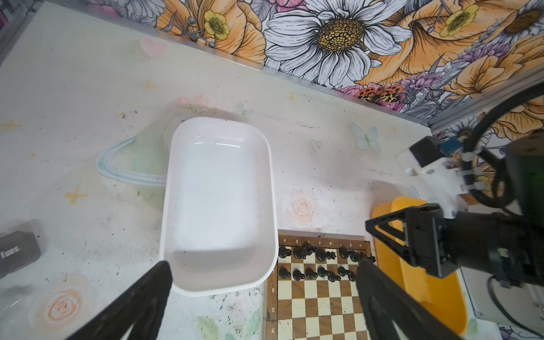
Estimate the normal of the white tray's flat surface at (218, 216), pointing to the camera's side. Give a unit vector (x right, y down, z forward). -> (0.38, -0.32, -0.87)
